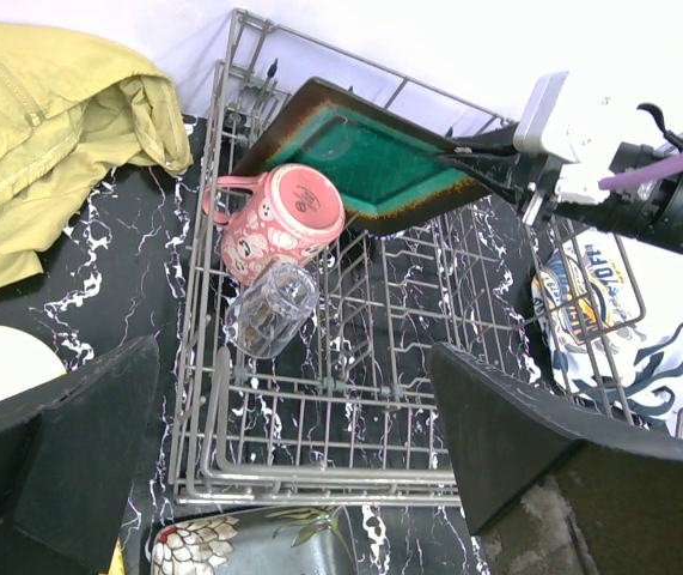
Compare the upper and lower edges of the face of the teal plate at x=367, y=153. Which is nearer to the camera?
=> The upper edge
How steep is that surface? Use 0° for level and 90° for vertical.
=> 73 degrees
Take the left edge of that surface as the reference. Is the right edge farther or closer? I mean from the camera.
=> Closer
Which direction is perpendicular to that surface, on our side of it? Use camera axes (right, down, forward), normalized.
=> [-0.14, 0.96, -0.22]
